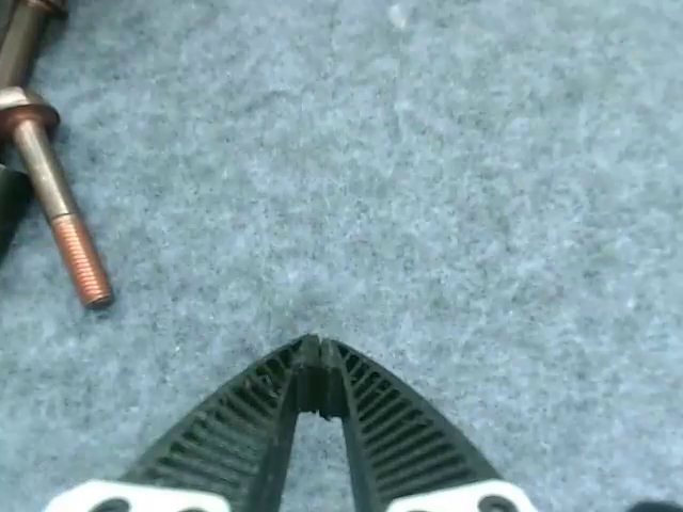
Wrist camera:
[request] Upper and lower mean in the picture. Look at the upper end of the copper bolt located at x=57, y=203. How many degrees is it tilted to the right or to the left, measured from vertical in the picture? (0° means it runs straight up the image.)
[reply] 22° left
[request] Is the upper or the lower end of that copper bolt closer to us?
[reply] lower
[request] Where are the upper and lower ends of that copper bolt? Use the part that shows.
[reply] x=10, y=87 and x=101, y=306
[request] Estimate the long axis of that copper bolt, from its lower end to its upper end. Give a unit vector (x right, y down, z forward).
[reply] x=-0.45, y=-0.88, z=0.16
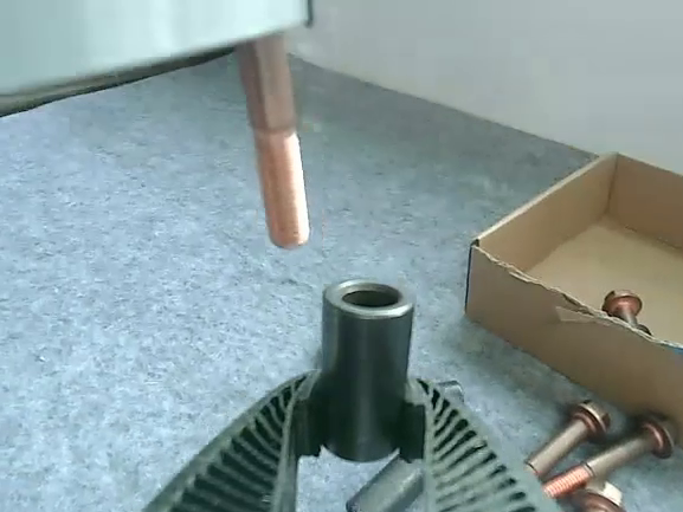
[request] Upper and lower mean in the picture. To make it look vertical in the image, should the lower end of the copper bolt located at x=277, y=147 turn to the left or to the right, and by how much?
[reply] turn it 9° left
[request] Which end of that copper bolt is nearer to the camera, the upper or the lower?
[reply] upper
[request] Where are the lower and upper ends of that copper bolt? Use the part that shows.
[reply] x=293, y=247 and x=259, y=35
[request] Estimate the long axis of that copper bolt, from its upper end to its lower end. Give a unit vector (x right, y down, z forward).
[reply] x=0.09, y=0.87, z=0.49
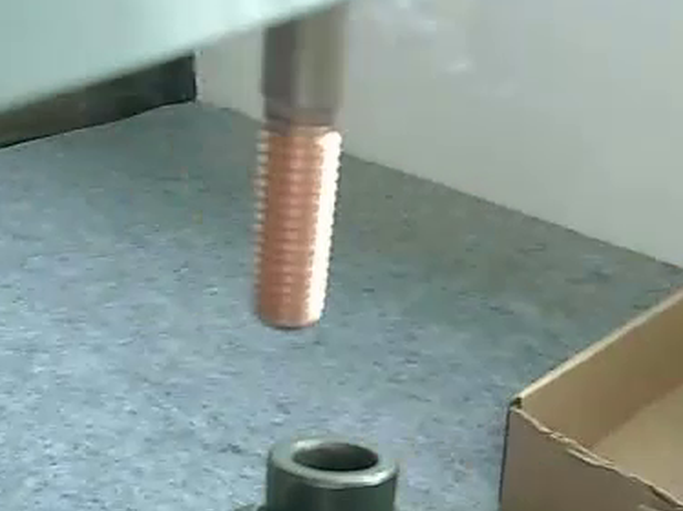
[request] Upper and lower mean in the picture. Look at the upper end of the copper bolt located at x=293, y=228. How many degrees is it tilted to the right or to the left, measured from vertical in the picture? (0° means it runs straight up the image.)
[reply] 4° right
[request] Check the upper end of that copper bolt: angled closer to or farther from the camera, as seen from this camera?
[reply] closer
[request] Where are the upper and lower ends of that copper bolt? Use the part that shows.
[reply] x=300, y=123 and x=286, y=328
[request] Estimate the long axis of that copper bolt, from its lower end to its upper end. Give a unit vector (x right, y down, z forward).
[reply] x=0.10, y=-0.94, z=-0.32
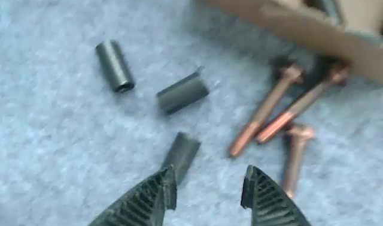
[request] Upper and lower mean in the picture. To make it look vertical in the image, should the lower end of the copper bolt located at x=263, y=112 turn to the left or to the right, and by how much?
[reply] turn it 36° right
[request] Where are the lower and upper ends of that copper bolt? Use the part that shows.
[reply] x=231, y=156 and x=297, y=65
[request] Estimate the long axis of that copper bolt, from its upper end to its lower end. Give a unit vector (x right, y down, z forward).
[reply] x=-0.57, y=0.82, z=0.09
